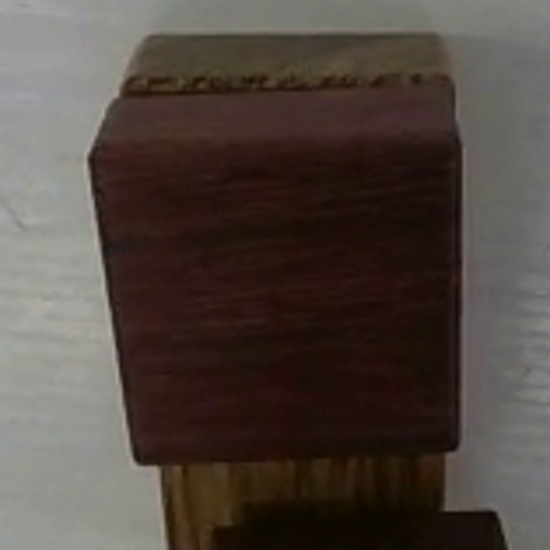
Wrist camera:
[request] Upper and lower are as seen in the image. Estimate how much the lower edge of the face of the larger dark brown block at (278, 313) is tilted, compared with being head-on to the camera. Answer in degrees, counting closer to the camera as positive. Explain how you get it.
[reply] Normal (right, down, forward): [-0.07, 0.37, -0.93]
Result: -23
